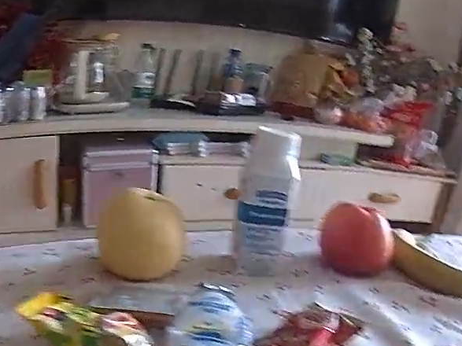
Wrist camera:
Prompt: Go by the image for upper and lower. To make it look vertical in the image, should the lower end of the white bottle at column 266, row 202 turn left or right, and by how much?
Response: turn it 11 degrees right

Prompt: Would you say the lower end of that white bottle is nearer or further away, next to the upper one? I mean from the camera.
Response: further away

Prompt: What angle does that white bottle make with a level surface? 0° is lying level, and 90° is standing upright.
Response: 84 degrees

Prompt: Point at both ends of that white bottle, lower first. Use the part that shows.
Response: column 252, row 275 and column 281, row 129

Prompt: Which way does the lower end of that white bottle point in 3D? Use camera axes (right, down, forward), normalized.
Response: (-0.16, 0.98, 0.15)

